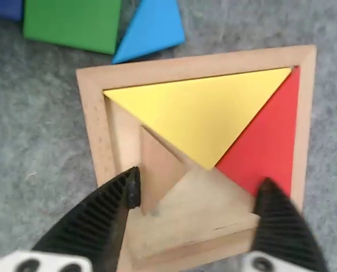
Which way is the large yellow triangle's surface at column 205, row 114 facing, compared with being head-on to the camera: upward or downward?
Downward
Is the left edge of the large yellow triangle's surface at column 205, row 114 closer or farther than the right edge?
Closer
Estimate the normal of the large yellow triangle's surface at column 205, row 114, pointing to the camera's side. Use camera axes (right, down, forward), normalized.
x=0.26, y=0.24, z=-0.93
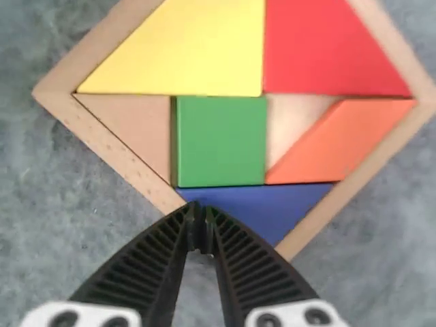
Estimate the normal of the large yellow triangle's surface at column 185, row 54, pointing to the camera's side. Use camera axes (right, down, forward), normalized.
x=0.15, y=0.13, z=-0.98
